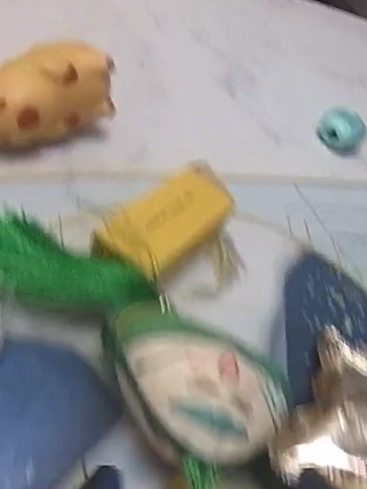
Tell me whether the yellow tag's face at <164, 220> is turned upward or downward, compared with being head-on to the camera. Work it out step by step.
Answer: Normal (right, down, forward): (0.34, -0.63, -0.69)
Result: Upward.
